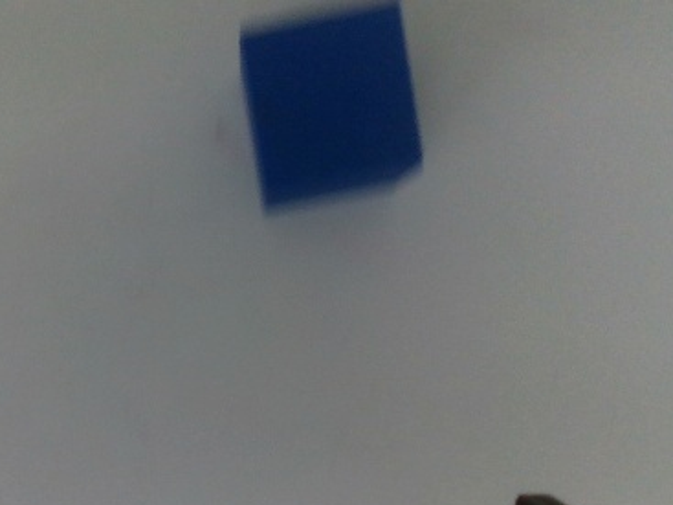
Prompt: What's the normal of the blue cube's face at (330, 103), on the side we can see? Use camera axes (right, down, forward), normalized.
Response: [0.11, -0.12, -0.99]

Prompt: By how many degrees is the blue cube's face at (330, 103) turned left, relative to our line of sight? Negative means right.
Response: -6

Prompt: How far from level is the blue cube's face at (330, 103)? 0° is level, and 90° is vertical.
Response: 2°.

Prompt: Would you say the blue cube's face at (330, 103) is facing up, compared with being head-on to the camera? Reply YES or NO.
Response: YES

